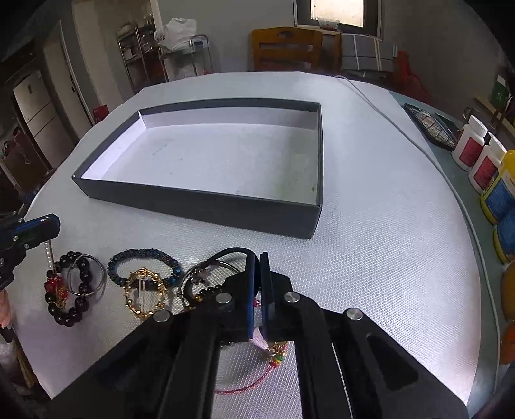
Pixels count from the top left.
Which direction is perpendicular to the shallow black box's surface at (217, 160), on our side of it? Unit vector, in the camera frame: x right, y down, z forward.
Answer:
[-0.07, -0.60, -0.80]
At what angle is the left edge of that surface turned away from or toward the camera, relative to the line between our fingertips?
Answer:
5° away
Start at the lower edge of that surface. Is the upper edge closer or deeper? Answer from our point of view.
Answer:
Deeper
